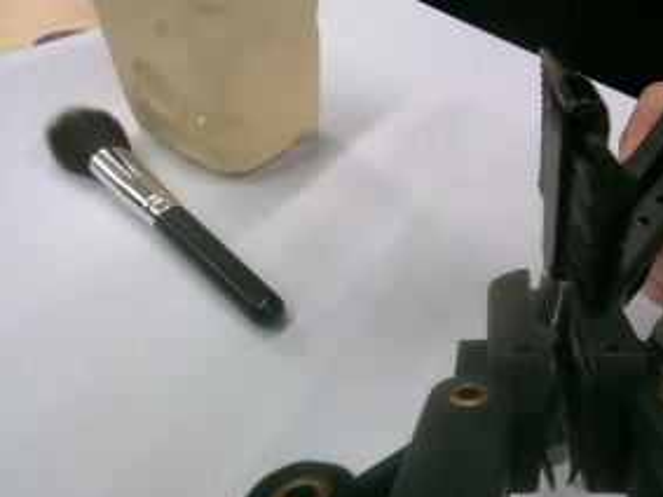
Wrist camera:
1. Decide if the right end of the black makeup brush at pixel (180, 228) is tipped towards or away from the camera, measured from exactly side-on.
towards
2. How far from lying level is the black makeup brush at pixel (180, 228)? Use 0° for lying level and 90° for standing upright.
1 degree
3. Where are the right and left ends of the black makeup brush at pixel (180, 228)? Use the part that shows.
(276, 320) and (59, 114)
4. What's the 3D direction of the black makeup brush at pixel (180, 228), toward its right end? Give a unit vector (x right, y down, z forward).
(0.65, 0.59, -0.49)
